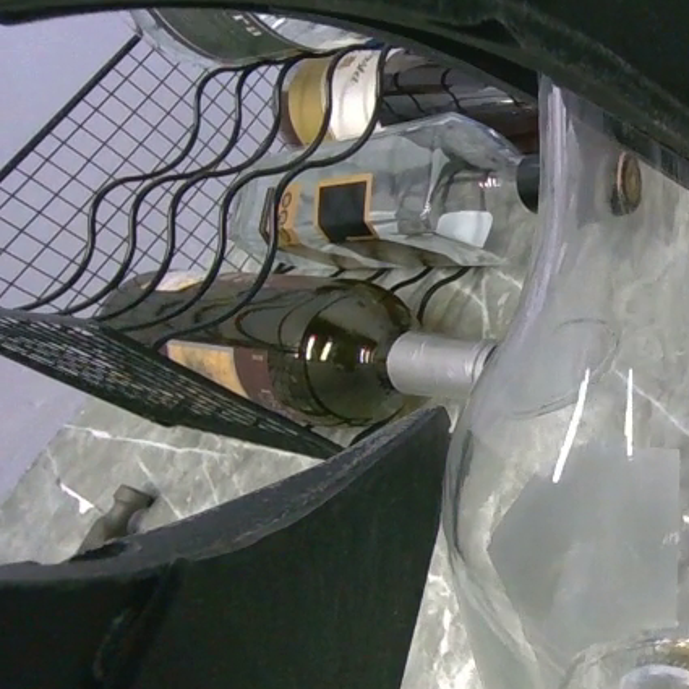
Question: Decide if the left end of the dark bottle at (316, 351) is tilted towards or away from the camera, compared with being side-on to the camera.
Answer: Away from the camera

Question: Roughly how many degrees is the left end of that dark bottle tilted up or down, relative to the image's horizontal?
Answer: Up by 8 degrees

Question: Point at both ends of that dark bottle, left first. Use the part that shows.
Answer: (102, 320) and (489, 375)

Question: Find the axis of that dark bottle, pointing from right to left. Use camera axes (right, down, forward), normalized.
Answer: (-0.74, -0.11, 0.67)

